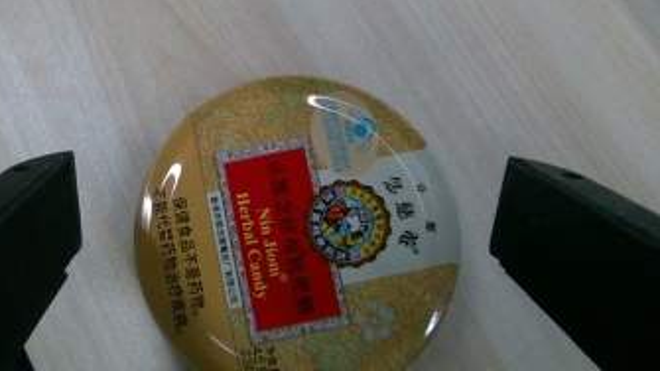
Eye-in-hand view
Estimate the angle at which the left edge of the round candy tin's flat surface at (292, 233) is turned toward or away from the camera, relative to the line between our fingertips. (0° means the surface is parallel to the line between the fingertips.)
2 degrees away
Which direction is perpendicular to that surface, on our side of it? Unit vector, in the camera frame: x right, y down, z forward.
(0.18, -0.02, -0.98)
